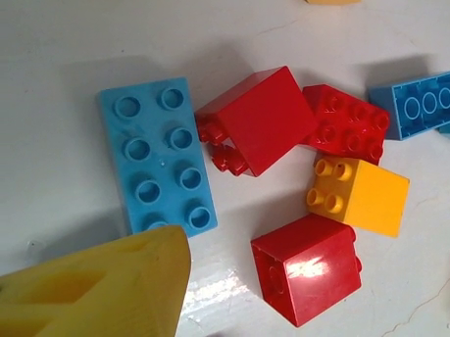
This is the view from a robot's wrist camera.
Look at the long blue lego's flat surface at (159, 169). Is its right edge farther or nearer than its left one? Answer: farther
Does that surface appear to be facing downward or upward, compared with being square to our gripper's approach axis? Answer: up
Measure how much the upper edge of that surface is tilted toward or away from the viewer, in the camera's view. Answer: toward by 6 degrees
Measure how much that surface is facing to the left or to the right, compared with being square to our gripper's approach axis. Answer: right by 39 degrees
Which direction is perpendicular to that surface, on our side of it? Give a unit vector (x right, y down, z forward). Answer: (0.36, 0.10, -0.93)
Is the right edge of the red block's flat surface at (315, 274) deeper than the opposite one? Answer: yes
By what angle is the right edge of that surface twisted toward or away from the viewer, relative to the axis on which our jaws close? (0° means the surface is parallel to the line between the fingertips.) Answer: away by 35 degrees
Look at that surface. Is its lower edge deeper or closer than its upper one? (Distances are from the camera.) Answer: deeper
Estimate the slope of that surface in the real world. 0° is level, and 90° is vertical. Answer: 1 degree
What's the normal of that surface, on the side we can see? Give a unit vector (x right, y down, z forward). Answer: (0.36, 0.10, -0.93)
